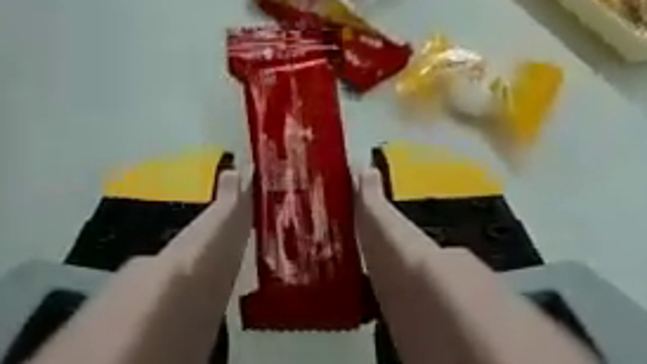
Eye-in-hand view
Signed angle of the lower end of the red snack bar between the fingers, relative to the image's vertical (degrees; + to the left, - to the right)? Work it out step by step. Ends: lower (318,333); upper (284,26)
Result: -6
